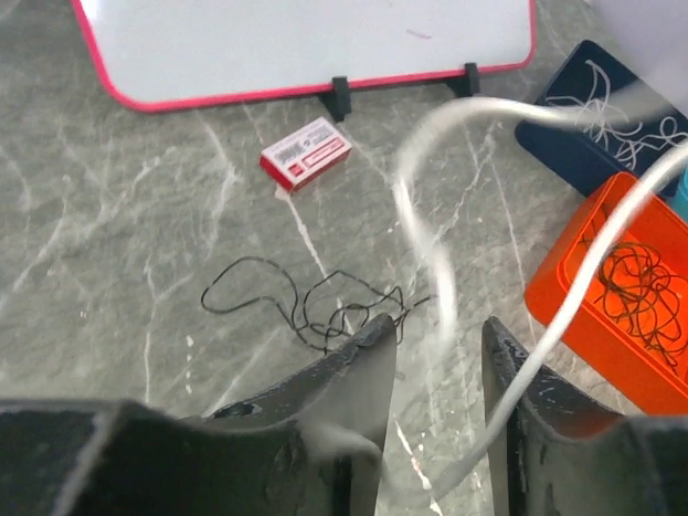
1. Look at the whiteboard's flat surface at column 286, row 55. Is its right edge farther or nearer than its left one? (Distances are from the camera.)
farther
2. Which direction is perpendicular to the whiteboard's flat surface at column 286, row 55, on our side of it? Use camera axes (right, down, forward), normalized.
[0.39, 0.22, -0.89]
